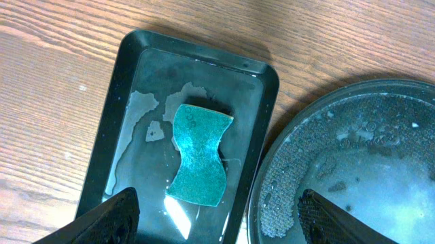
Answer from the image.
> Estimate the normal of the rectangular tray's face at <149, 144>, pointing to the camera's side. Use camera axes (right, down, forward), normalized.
x=0.01, y=0.00, z=-1.00
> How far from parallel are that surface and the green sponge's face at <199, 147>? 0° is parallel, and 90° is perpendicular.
6 degrees
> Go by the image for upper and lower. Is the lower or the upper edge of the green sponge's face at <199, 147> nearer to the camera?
The upper edge
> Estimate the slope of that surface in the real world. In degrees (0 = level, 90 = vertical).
7 degrees
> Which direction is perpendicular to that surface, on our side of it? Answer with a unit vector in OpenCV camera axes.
x=0.06, y=0.10, z=-0.99
